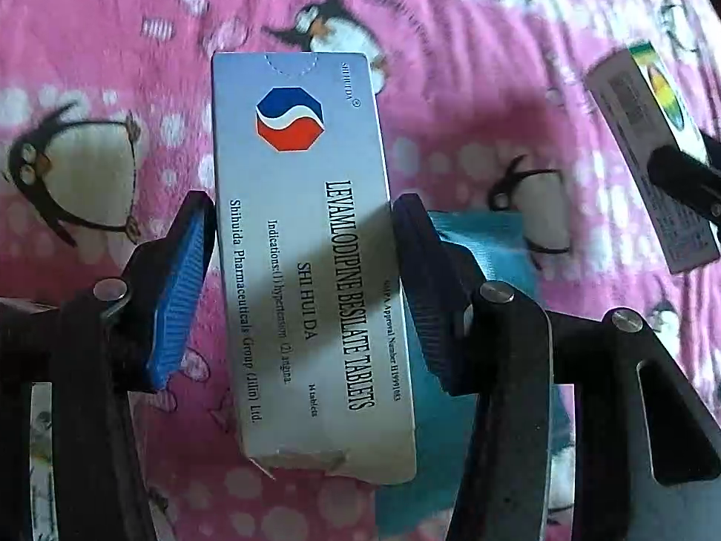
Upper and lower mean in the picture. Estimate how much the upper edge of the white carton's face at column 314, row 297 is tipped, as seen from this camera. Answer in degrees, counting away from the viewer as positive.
4
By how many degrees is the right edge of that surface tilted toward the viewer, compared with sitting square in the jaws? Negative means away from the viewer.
-6
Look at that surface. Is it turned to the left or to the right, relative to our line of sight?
to the right
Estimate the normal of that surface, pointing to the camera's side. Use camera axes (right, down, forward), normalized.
(0.24, -0.13, -0.96)
